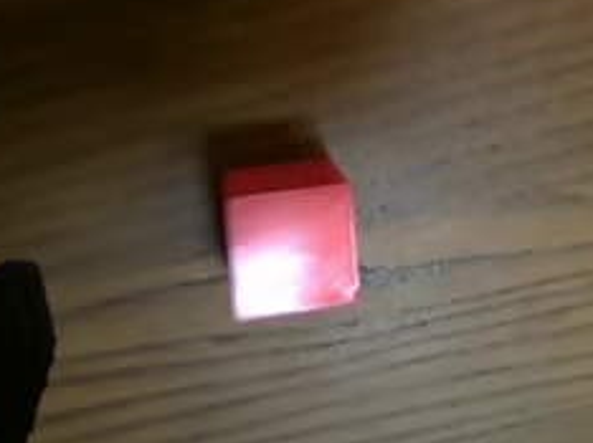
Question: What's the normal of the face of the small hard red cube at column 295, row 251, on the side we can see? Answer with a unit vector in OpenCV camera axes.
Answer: x=0.05, y=0.23, z=-0.97

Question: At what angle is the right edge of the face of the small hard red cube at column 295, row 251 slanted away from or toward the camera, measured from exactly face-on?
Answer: away from the camera by 3°

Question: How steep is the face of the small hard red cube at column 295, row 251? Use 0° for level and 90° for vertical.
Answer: 3°

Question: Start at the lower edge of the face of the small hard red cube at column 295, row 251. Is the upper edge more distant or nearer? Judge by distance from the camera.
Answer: nearer

